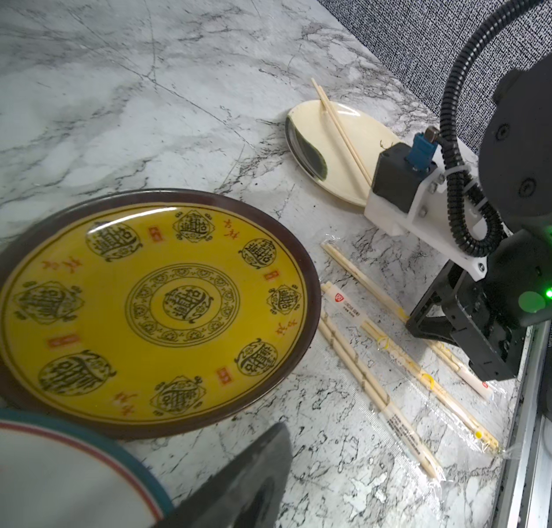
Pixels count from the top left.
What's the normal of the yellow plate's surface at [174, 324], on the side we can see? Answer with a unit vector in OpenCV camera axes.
x=0.14, y=-0.52, z=-0.84
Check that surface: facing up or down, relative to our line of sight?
up
